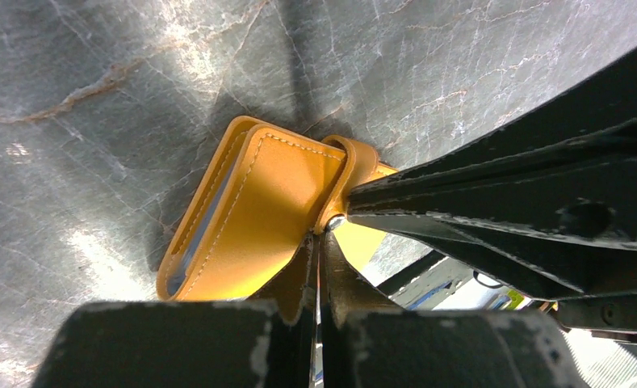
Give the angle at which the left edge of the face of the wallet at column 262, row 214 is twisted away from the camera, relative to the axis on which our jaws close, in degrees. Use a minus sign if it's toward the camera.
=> -35
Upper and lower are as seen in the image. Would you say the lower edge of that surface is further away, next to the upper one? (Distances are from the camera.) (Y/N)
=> Y
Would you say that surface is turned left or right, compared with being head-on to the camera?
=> right
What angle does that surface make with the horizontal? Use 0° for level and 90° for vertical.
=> 5°
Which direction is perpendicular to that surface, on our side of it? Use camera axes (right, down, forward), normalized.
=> (0.57, 0.51, -0.65)
